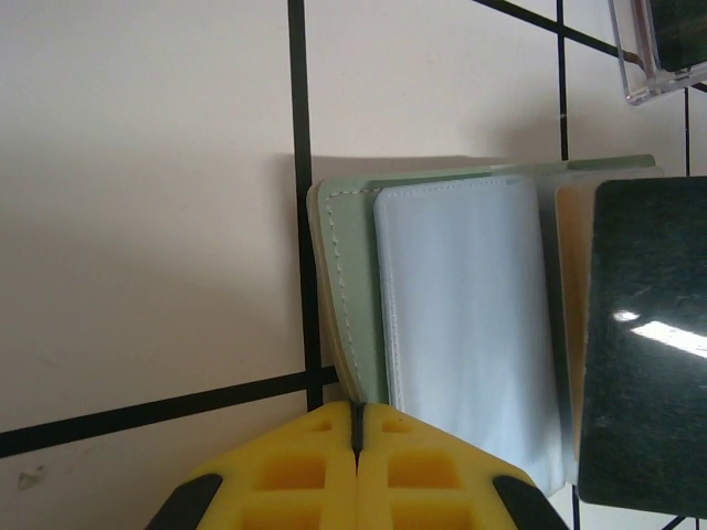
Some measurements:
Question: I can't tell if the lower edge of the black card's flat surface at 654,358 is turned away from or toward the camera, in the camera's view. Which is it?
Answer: away

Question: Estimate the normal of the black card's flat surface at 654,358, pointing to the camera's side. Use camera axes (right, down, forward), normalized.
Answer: (-0.34, 0.10, -0.93)

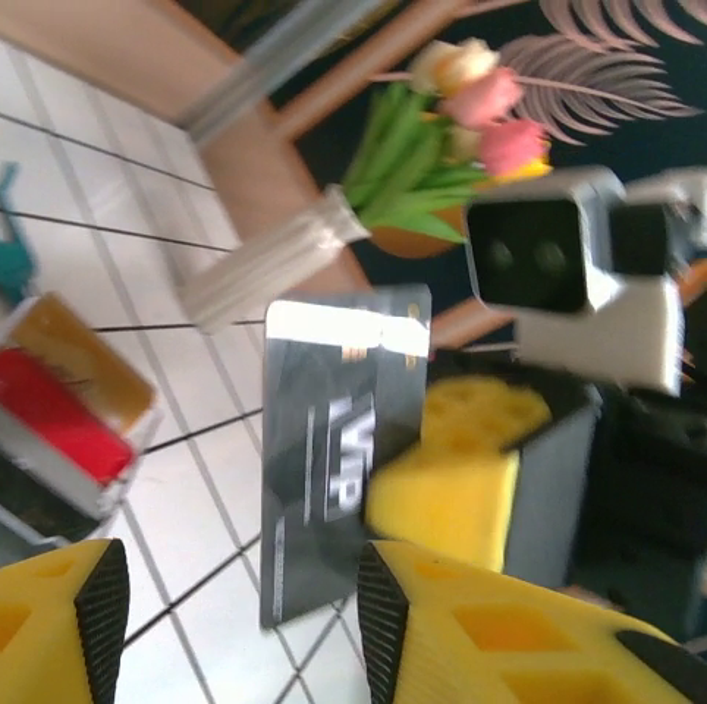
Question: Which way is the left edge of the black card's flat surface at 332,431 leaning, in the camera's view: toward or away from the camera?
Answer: toward

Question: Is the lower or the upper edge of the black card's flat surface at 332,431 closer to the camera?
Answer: upper

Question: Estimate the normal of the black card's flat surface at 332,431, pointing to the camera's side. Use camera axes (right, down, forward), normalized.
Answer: (0.66, 0.17, -0.73)

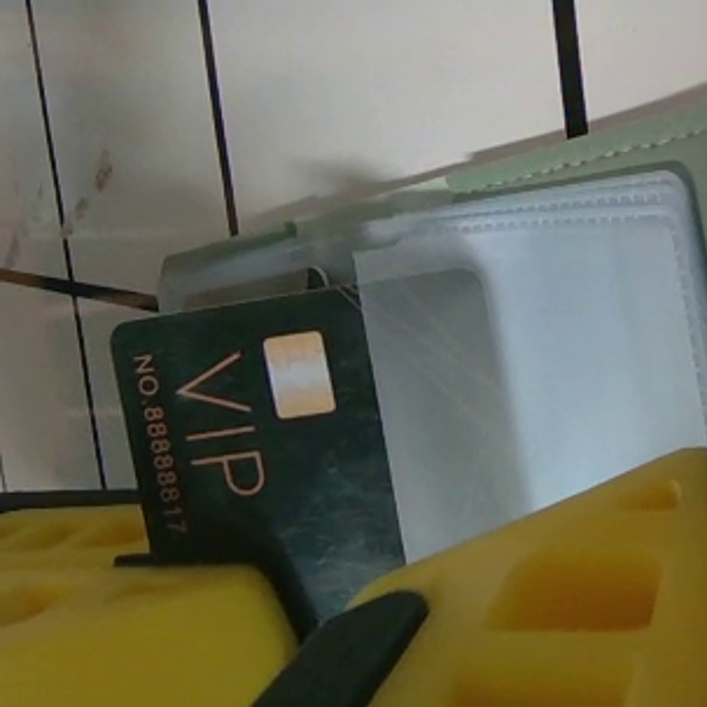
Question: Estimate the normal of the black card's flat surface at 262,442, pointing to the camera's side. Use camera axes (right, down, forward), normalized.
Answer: (-0.52, 0.23, -0.82)

